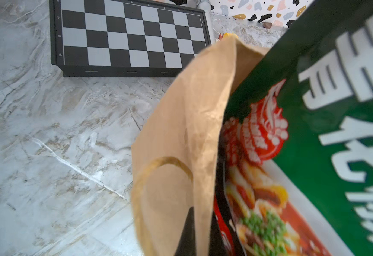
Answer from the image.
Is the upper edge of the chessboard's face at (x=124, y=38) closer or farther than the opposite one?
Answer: farther
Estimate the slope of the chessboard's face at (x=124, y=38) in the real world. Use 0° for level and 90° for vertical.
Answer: 0°
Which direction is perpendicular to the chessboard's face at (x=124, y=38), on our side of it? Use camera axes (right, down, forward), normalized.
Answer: (0.23, -0.22, -0.95)
